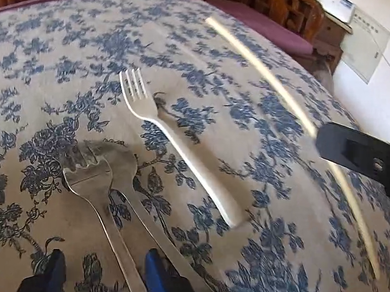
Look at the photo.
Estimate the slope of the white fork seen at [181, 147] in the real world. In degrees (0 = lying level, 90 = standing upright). 2 degrees
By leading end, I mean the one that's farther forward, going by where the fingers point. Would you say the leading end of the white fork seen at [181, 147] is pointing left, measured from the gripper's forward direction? Yep
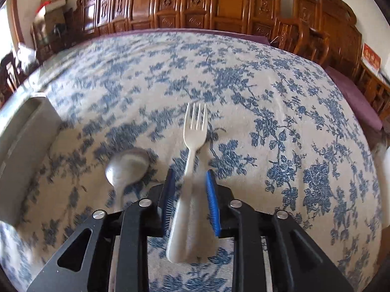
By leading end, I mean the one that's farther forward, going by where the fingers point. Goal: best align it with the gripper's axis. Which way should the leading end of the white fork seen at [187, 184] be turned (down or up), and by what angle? Turn it 38 degrees down
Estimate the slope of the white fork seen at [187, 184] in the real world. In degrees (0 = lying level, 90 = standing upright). 0 degrees
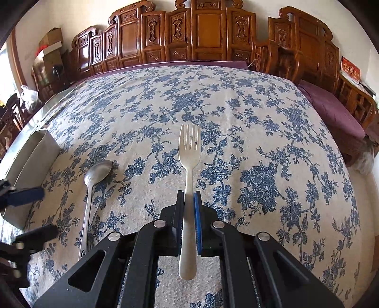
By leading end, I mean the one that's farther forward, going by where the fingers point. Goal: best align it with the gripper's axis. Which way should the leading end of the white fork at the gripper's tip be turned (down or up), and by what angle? Turn it 35 degrees down
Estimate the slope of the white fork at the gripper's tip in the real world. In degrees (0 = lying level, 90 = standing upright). 2 degrees
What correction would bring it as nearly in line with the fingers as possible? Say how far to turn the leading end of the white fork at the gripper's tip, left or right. 0 degrees
